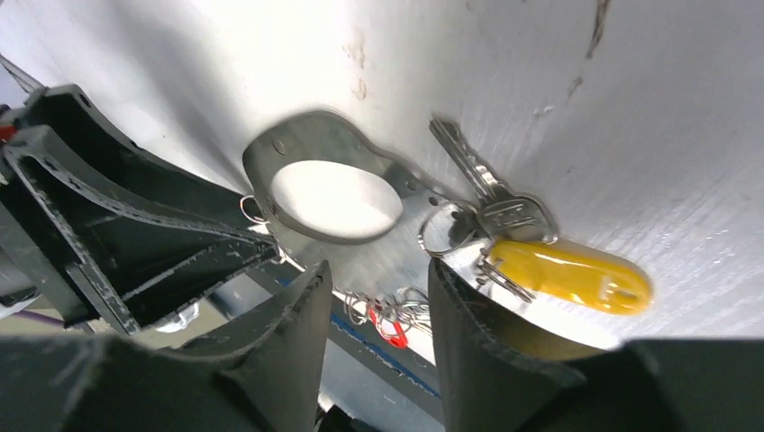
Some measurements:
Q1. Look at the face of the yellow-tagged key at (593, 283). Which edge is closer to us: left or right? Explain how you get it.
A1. Normal (right, down, forward): x=-0.53, y=0.59, z=-0.62
Result: the right edge

